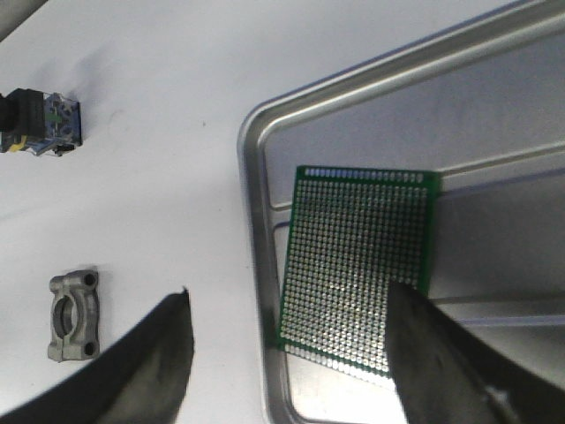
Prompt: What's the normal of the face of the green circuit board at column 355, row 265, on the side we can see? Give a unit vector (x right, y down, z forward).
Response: (-0.57, -0.06, -0.82)

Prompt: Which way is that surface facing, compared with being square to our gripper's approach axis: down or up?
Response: up

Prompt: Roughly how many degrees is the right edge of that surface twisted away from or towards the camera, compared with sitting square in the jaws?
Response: 34° towards the camera

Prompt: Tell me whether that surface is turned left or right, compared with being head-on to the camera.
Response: left

